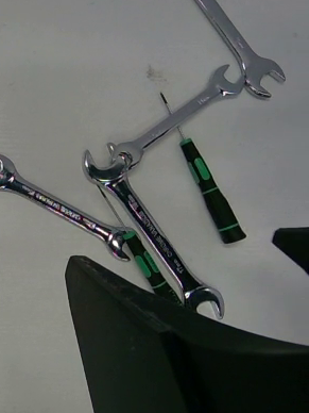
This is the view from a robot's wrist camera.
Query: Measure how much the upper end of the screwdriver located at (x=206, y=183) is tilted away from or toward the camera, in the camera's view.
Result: Away by 2°.
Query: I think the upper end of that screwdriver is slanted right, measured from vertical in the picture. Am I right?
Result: No.
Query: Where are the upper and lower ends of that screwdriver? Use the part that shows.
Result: (x=178, y=127) and (x=235, y=241)
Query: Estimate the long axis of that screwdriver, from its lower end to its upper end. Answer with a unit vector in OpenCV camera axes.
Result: [-0.40, -0.91, 0.02]
